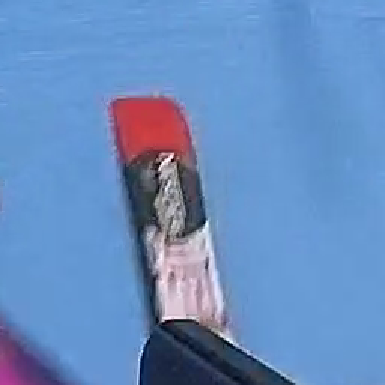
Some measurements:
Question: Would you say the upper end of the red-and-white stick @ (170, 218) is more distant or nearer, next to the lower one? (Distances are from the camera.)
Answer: more distant

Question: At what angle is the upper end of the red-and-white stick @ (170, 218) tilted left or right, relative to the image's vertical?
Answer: 11° left

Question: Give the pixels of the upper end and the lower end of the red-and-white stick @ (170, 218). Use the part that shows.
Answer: (145, 92) and (193, 344)

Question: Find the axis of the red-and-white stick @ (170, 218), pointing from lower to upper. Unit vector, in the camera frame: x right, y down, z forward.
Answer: x=-0.20, y=-0.91, z=0.36

